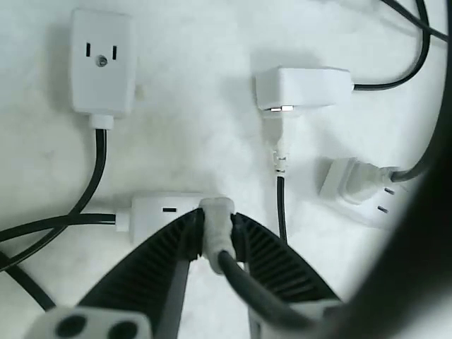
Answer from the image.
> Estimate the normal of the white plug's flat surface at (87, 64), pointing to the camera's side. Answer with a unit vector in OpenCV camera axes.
(0.25, 0.08, -0.97)
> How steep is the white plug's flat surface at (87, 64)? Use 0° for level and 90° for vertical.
8°
